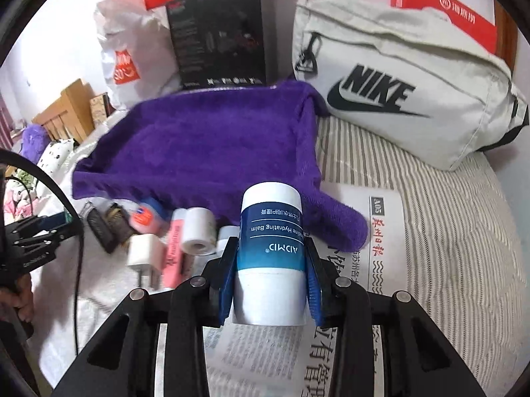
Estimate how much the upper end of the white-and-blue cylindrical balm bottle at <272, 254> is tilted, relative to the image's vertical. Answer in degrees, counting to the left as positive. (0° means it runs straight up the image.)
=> -2
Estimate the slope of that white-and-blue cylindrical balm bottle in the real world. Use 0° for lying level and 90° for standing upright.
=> 7 degrees
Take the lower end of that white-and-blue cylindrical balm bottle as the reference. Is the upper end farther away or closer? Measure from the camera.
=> Farther away
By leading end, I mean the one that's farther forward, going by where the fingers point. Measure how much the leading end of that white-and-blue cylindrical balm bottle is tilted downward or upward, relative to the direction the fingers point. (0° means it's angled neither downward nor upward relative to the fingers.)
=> 41 degrees up
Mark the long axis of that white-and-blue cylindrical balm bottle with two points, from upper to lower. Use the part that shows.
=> <273, 182> and <270, 325>
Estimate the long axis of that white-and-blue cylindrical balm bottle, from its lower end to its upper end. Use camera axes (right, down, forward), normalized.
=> (0.04, -0.85, 0.52)
